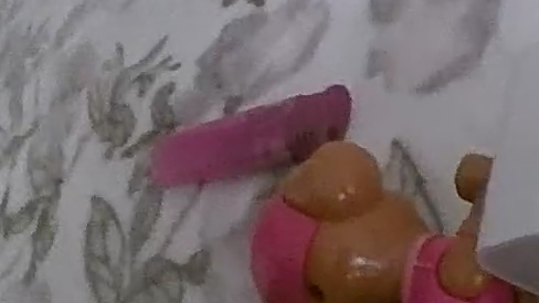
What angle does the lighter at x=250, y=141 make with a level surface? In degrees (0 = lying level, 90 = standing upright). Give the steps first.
Ends: right x=354, y=111; left x=150, y=175
Axis, left to right (right, down, forward): (0.73, -0.18, -0.66)
Up: (-0.64, -0.49, -0.60)
Result: 1 degree

